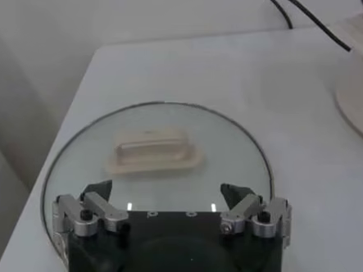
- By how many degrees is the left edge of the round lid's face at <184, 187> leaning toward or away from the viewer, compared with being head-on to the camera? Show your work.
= Normal (right, down, forward): x=0.00, y=-0.73, z=-0.69
Result: 1 degree toward the viewer
